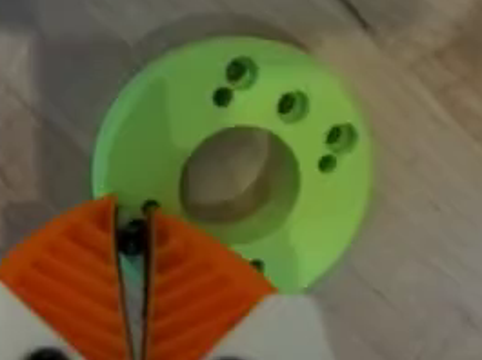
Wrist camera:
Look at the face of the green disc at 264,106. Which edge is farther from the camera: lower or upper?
The lower edge

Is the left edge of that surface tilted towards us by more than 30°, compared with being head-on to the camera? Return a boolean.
False

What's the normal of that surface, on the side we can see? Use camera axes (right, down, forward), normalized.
x=0.28, y=0.26, z=-0.93

